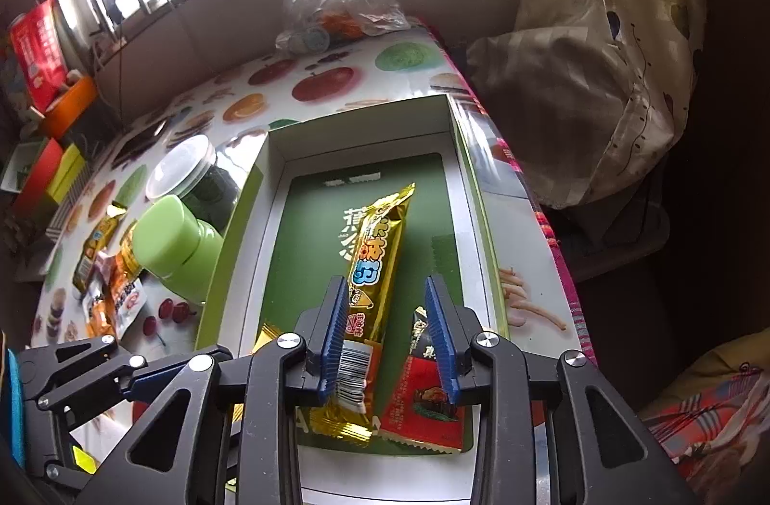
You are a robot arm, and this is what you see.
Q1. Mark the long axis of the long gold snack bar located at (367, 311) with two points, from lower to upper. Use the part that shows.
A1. (345, 441) and (389, 178)

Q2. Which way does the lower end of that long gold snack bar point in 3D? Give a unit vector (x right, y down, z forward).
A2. [-0.13, 0.88, -0.46]

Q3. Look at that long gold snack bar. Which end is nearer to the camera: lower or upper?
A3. lower

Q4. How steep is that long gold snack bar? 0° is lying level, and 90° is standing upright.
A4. 1°

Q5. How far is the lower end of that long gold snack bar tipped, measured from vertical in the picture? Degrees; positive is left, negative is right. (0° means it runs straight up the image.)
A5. 10

